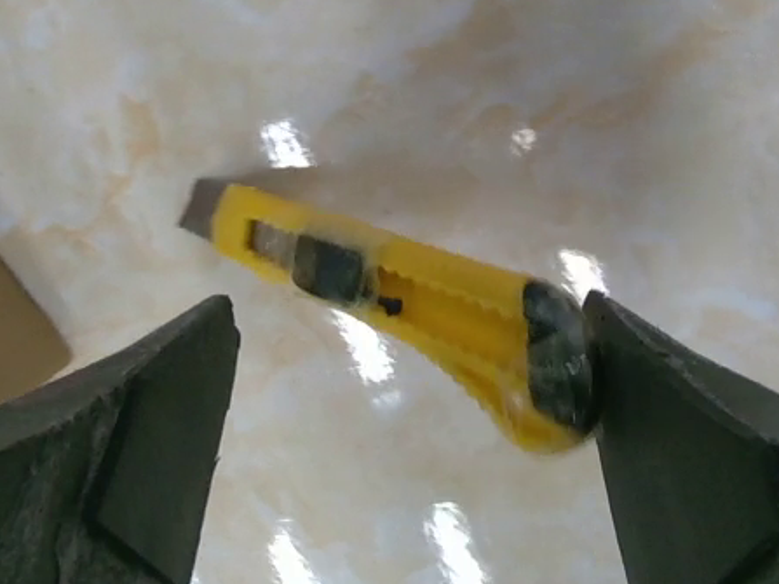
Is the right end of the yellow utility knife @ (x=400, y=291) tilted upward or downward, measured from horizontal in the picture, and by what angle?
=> down by 25°
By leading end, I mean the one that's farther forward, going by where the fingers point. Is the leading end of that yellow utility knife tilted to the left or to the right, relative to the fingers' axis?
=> left
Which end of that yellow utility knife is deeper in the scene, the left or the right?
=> left
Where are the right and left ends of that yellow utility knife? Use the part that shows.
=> (x=611, y=391) and (x=191, y=191)
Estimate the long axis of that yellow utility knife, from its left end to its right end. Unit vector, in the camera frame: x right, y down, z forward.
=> x=0.64, y=0.31, z=-0.71
